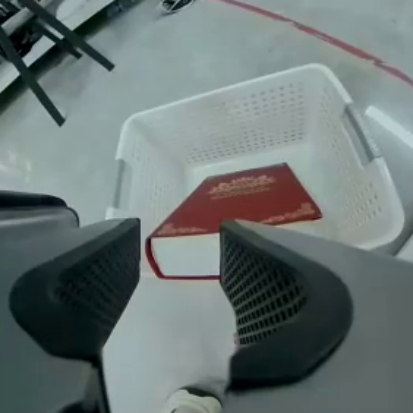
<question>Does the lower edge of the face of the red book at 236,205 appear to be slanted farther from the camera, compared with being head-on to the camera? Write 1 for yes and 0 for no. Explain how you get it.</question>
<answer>Normal (right, down, forward): (-0.22, -0.92, -0.32)
Result: 0</answer>
